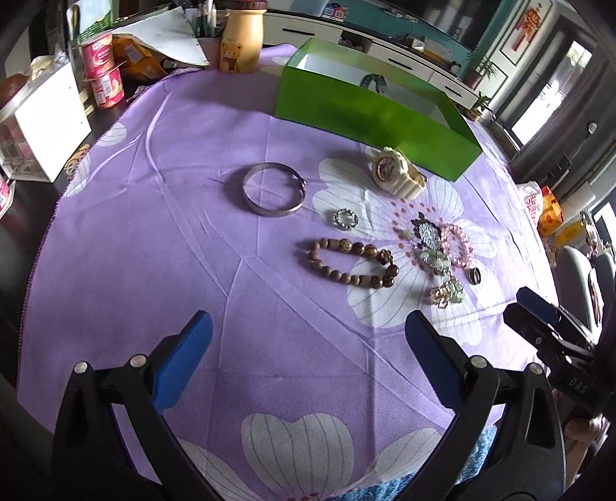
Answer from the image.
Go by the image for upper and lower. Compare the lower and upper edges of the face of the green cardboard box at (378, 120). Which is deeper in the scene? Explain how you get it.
Normal (right, down, forward): x=-0.15, y=0.88, z=-0.45
Result: The lower edge.
